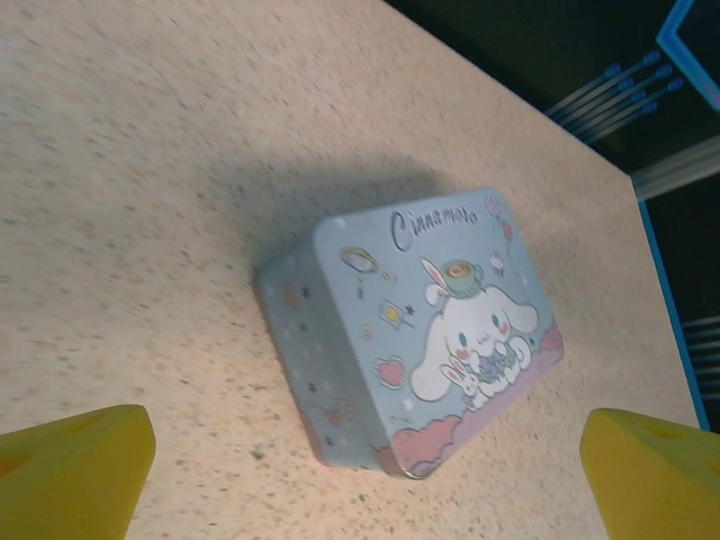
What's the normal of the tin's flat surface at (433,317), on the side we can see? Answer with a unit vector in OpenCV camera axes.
(0.59, -0.29, -0.75)

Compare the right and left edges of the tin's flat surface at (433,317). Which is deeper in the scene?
Right

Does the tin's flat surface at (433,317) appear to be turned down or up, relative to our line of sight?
Up

